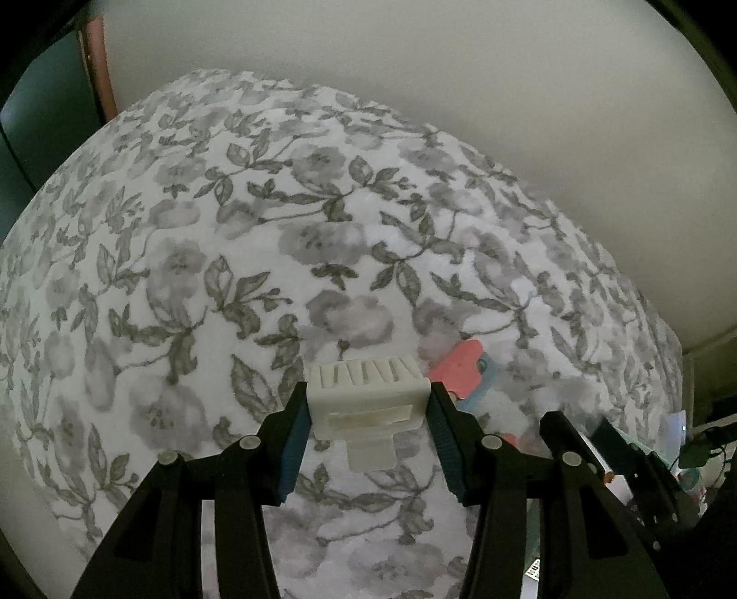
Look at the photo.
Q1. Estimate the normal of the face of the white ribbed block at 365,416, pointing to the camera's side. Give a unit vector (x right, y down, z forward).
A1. (0.14, 0.41, -0.90)

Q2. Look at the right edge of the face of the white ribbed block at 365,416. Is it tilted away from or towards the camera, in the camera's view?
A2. away

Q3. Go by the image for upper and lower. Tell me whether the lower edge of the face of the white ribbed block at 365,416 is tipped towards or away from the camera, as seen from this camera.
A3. away

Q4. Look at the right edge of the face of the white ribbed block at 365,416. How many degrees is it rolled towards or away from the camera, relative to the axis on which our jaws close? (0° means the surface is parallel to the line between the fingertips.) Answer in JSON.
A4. {"direction": "away", "degrees": 7}

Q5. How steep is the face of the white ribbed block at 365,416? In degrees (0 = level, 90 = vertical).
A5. 49°

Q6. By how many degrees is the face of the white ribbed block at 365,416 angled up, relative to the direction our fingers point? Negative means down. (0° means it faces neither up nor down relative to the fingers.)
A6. -13

